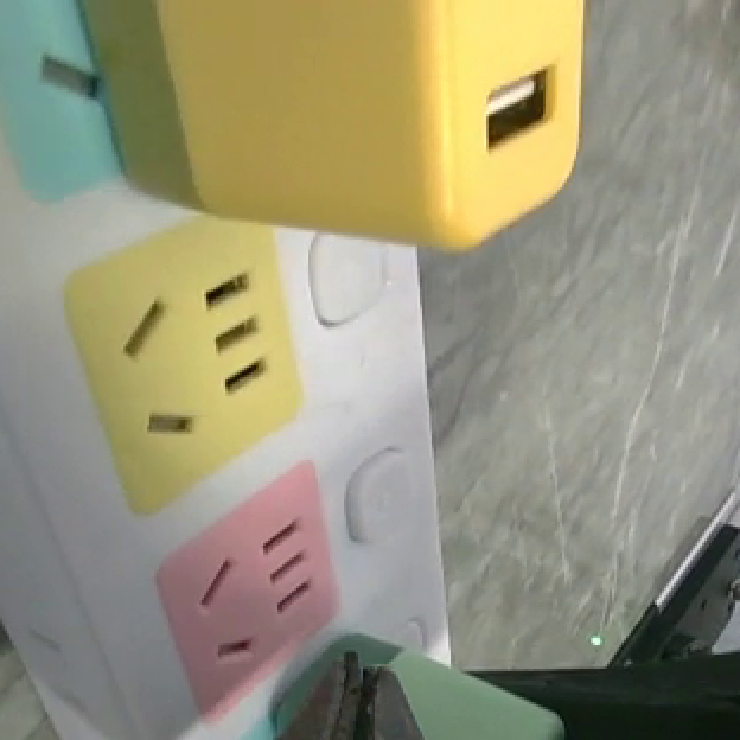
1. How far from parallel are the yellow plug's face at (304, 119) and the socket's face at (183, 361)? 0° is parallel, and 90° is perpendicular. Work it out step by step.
Normal (right, down, forward): [-0.58, 0.42, -0.70]
Other normal: [0.75, 0.23, -0.62]
Result: 84°
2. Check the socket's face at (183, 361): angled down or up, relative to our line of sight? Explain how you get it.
Normal (right, down, forward): [0.75, 0.23, -0.62]
Result: down
